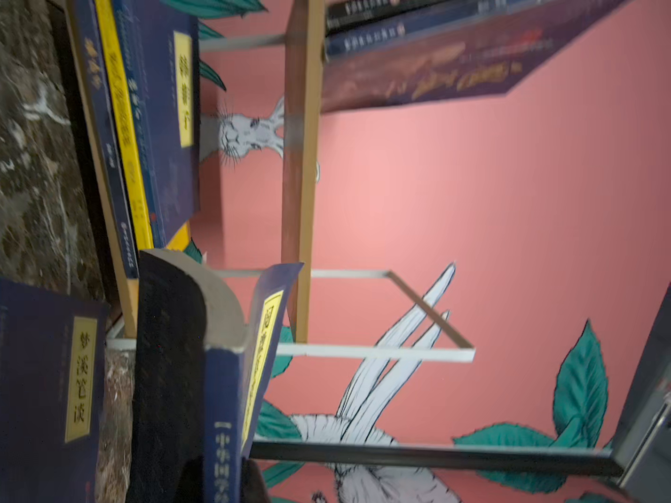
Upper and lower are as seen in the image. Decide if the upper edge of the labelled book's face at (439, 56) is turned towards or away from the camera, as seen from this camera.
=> Towards.
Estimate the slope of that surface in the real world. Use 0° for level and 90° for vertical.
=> 85°.
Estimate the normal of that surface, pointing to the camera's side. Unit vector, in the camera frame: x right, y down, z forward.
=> x=0.07, y=0.99, z=0.09
